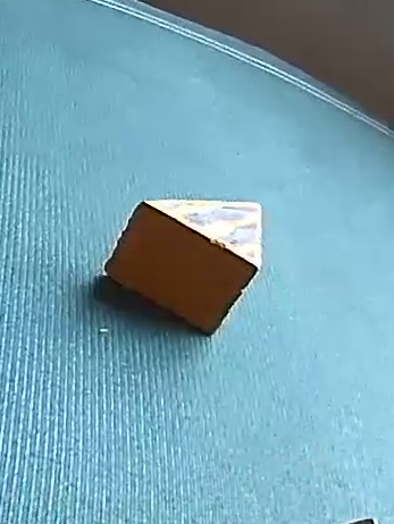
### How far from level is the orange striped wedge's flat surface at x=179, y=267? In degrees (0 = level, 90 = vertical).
88 degrees

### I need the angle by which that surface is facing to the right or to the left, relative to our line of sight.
7 degrees to the left

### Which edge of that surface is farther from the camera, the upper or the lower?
the lower edge

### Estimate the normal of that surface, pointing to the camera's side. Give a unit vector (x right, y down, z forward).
(-0.08, 0.49, -0.87)

